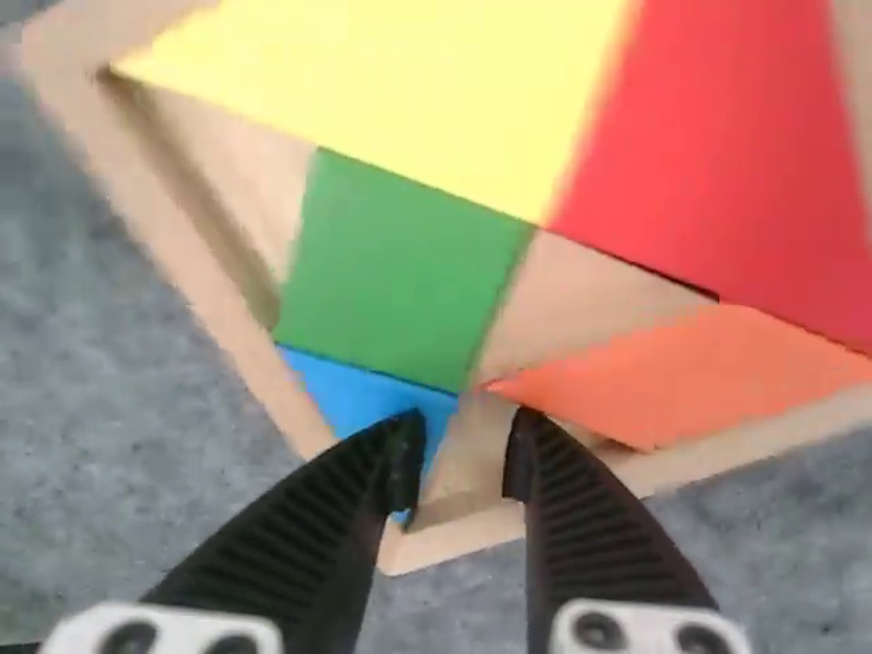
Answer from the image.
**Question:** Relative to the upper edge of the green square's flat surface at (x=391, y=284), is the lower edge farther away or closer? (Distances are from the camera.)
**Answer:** Farther away.

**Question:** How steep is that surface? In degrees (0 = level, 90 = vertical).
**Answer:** 2°.

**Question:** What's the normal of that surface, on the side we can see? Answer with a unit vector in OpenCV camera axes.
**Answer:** [-0.03, 0.48, -0.87]

